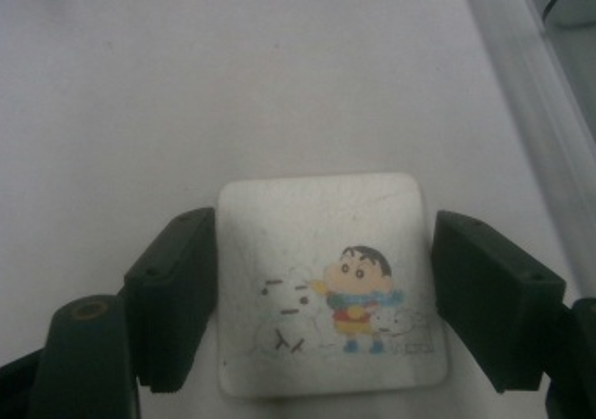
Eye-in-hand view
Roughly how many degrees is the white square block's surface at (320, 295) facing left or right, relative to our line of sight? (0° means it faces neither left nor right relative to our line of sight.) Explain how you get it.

Normal (right, down, forward): x=0.01, y=-0.25, z=-0.97
Result: 4° right

